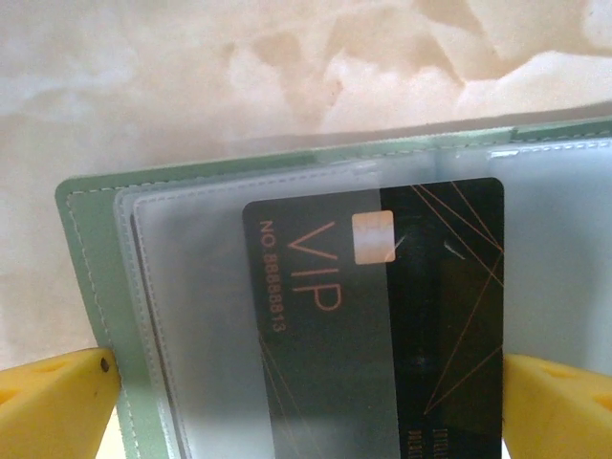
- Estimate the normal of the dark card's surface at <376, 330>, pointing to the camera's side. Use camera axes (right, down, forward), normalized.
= [0.00, 0.19, -0.98]
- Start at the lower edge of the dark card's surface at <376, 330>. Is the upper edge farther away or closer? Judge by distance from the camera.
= closer
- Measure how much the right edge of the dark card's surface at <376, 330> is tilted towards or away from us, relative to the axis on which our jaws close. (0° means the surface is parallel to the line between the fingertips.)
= 0 degrees
